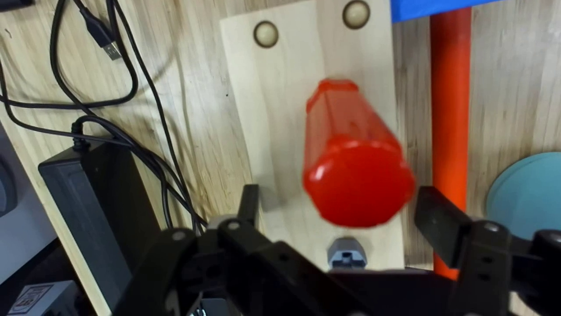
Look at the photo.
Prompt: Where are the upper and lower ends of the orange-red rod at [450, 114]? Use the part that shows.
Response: [450, 11] and [450, 210]

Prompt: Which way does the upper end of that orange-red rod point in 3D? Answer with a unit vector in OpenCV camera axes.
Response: (-0.18, -0.92, -0.34)

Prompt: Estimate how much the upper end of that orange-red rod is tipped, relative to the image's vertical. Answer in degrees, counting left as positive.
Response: 0

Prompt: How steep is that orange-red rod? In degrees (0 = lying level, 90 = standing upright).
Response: 1°

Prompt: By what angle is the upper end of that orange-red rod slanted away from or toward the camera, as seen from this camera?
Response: toward by 17°

